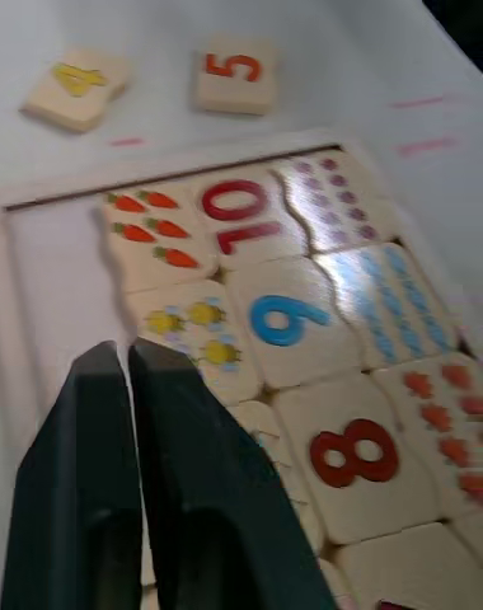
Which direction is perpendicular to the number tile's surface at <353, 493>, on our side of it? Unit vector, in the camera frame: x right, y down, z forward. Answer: x=0.25, y=-0.47, z=-0.85
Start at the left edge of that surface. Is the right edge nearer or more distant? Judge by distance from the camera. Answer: more distant
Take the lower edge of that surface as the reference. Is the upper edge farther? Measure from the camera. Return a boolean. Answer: true
